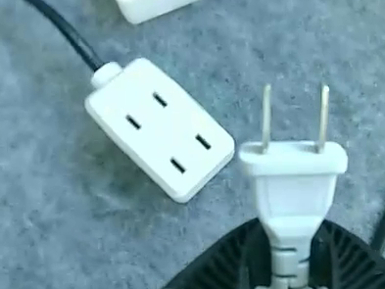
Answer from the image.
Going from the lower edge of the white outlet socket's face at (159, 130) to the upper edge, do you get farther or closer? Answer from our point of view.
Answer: farther
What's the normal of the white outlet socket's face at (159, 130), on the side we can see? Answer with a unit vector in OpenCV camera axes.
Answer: x=-0.06, y=-0.23, z=-0.97
